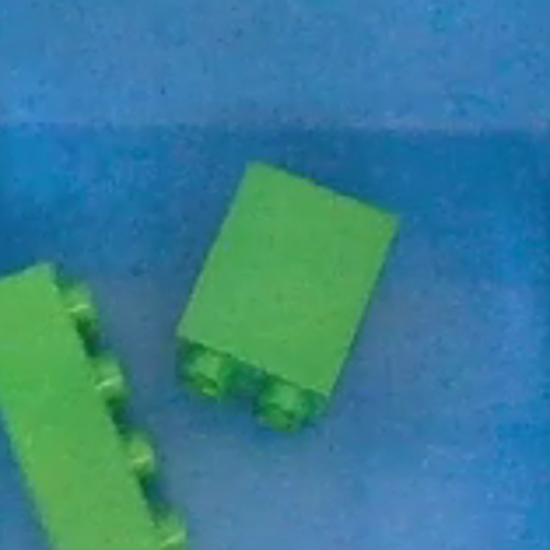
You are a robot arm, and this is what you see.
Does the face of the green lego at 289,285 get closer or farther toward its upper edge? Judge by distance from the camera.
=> farther
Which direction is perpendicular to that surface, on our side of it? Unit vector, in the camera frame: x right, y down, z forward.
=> [0.08, -0.32, -0.94]
